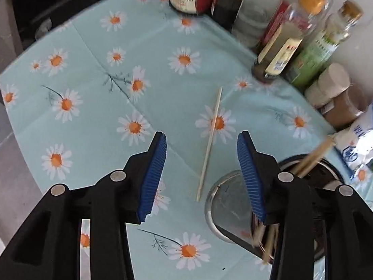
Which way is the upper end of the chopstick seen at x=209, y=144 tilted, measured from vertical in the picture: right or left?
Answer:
right
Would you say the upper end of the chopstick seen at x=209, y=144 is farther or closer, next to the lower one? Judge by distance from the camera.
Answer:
farther
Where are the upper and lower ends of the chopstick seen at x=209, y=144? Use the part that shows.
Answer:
x=221, y=86 and x=197, y=201
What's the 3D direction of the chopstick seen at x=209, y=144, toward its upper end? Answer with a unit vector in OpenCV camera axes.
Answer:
x=0.23, y=-0.94, z=0.24
